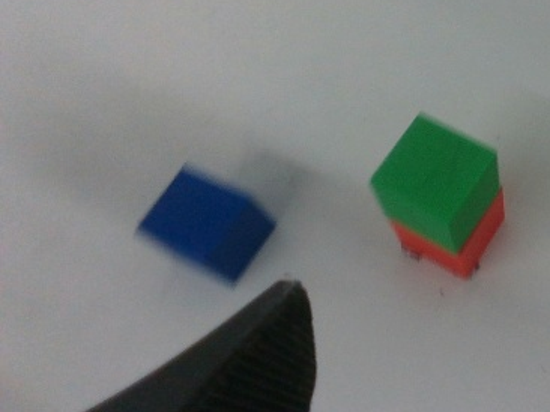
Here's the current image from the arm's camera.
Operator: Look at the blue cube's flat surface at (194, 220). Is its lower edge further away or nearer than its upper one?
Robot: nearer
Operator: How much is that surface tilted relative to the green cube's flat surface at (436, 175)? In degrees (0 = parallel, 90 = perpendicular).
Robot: 2 deg
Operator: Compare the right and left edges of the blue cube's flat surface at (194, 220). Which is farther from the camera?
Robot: left
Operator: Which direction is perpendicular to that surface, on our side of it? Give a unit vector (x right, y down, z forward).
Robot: [-0.32, -0.38, -0.87]
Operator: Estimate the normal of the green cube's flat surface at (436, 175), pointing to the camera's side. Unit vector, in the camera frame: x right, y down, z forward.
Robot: [-0.30, -0.36, -0.88]
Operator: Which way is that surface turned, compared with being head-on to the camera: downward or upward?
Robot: up
